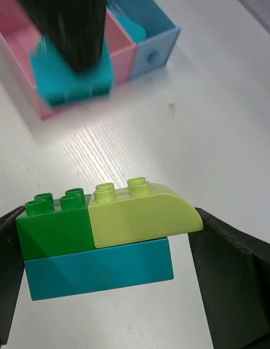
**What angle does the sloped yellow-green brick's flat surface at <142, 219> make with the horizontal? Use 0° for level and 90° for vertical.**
28 degrees

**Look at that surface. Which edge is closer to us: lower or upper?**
upper

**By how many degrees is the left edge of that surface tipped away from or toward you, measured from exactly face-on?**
toward by 8 degrees

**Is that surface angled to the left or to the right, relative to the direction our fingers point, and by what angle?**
right by 4 degrees

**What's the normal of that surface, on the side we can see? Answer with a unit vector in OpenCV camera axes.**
x=0.12, y=0.13, z=-0.99

